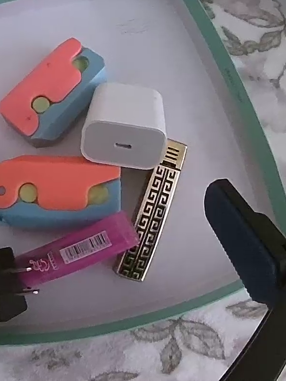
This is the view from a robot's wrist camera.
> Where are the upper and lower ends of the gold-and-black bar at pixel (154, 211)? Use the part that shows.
(174, 140) and (130, 280)
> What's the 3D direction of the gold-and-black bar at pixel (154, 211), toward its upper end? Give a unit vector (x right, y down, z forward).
[0.28, -0.95, 0.16]
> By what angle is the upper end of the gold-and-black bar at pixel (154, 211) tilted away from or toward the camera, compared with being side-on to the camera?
Away by 7°.
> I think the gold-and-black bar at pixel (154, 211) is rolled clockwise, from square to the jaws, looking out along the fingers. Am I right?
Yes.
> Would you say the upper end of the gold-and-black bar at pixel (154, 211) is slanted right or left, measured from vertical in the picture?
Right.
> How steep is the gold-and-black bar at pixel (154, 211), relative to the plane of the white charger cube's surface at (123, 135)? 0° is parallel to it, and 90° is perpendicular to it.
52°.
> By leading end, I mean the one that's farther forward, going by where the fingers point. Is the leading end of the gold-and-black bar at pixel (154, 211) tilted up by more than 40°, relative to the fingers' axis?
Yes.
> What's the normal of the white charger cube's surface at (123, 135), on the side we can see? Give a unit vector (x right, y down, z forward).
[-0.01, 0.71, -0.71]
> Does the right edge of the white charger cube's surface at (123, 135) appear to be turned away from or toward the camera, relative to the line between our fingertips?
Toward.
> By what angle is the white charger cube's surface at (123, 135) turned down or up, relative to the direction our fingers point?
Down by 12°.
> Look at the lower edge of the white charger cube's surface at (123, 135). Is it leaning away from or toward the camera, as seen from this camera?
Away.
